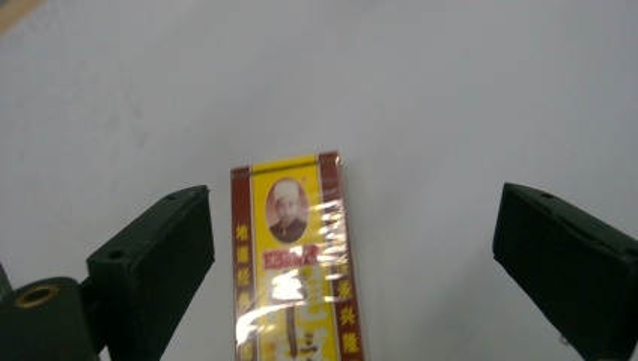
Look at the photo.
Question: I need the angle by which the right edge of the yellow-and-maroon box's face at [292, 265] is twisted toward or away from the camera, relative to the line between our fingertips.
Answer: 10° toward

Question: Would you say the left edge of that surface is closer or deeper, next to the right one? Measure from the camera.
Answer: Deeper

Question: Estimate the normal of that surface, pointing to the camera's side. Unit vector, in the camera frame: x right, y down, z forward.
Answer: [-0.18, -0.28, -0.94]

